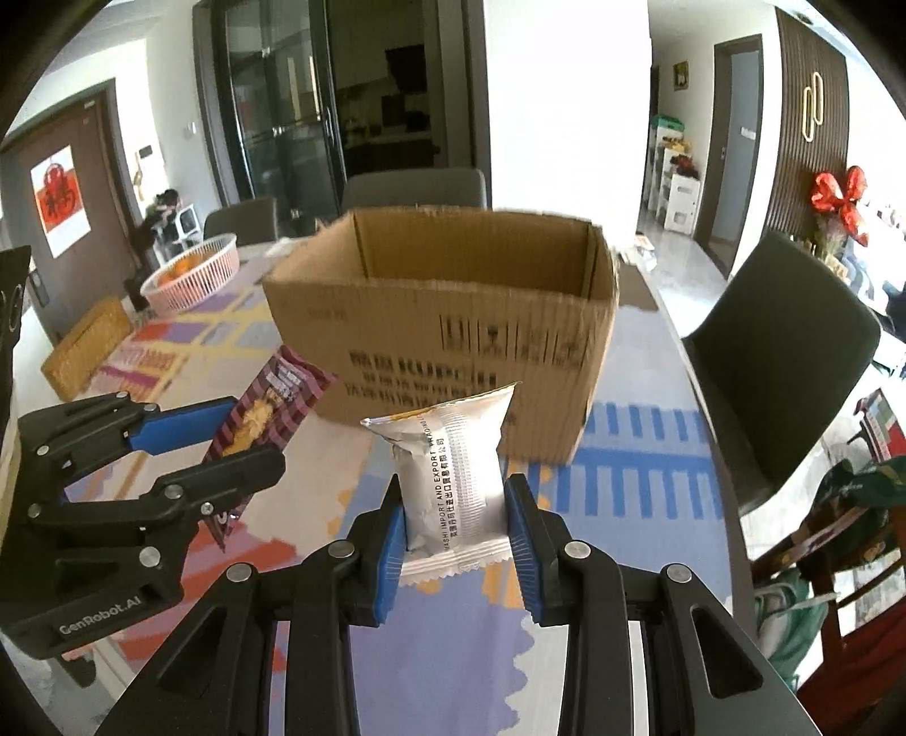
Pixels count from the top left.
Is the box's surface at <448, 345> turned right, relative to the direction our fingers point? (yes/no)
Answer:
No.
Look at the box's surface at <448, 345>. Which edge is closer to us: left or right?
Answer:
The right edge.
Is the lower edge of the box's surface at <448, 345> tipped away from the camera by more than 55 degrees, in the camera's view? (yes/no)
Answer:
No.
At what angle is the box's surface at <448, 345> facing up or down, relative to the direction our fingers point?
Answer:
Down by 32 degrees.
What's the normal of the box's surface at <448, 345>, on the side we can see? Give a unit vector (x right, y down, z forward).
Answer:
(-0.28, 0.66, -0.69)
